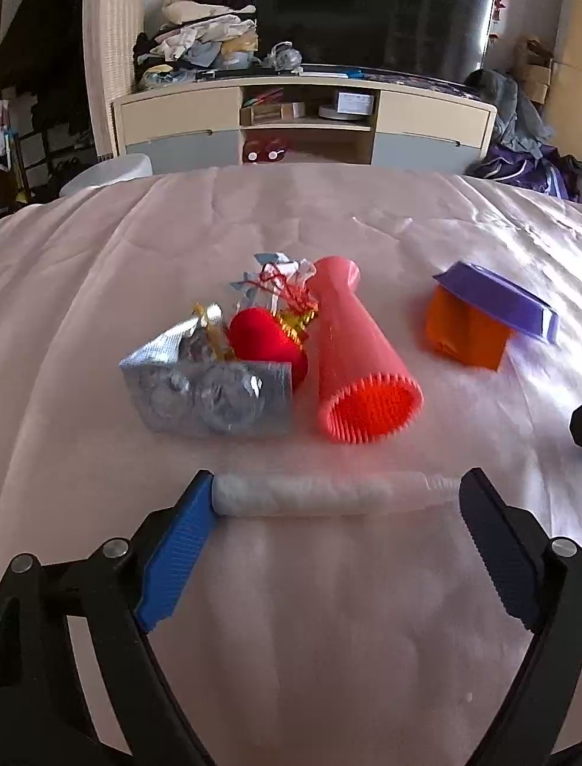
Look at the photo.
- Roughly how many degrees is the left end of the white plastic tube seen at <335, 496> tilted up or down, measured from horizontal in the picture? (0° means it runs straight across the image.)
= down by 2 degrees
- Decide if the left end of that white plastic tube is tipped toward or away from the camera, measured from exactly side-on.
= toward
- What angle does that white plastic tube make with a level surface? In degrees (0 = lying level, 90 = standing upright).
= 5 degrees
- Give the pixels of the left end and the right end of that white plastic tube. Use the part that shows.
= <212, 495> and <459, 488>
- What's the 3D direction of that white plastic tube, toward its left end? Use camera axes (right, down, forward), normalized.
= [-1.00, -0.03, -0.07]
